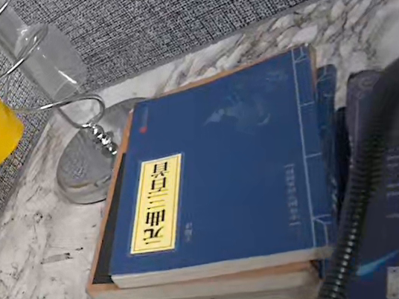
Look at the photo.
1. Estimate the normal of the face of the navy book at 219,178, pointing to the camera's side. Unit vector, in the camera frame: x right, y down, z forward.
[-0.37, -0.68, -0.63]
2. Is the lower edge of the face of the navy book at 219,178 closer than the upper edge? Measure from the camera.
Yep
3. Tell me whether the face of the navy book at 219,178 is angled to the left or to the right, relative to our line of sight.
Left
